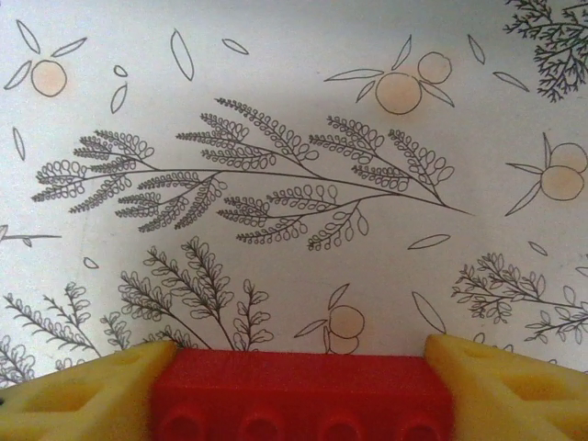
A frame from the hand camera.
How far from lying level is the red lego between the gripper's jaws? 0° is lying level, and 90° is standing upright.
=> 0°
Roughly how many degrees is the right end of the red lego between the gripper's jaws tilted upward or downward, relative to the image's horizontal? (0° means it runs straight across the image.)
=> Down by 2°
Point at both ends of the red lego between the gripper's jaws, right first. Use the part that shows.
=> (x=451, y=399) and (x=152, y=389)
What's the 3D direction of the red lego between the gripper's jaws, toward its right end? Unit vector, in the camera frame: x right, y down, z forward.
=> (1.00, 0.03, -0.02)
